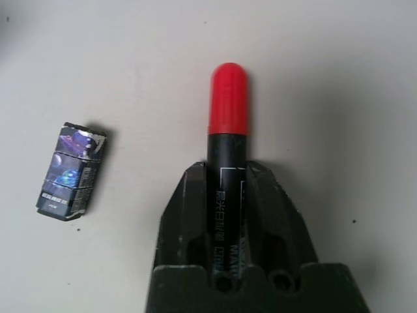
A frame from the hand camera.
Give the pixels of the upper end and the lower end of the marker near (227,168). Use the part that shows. (228,63) and (226,277)
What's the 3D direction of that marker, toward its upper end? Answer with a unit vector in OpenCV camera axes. x=0.02, y=-1.00, z=0.09
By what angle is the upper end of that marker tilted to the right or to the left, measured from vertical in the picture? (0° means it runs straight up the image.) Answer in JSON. {"direction": "right", "degrees": 1}
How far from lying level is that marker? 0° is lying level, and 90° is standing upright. 4 deg
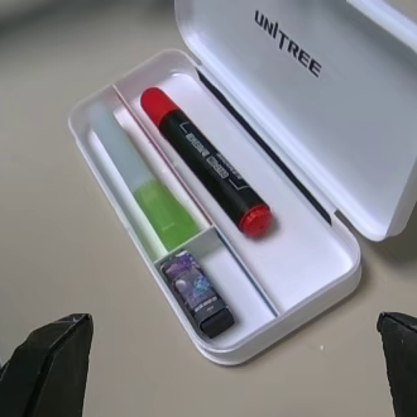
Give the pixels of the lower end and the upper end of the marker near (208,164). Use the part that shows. (266,232) and (145,91)
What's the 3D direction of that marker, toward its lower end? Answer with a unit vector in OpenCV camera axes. x=0.50, y=0.62, z=-0.60
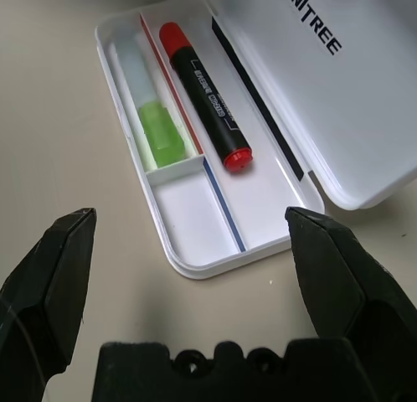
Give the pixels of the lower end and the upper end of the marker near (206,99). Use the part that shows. (243,169) and (165,24)
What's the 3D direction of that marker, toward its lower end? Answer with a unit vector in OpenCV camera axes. x=0.39, y=0.85, z=-0.35
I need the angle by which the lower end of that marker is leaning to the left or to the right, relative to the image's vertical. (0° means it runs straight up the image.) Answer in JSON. {"direction": "right", "degrees": 28}
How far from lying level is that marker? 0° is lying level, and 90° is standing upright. 0 deg
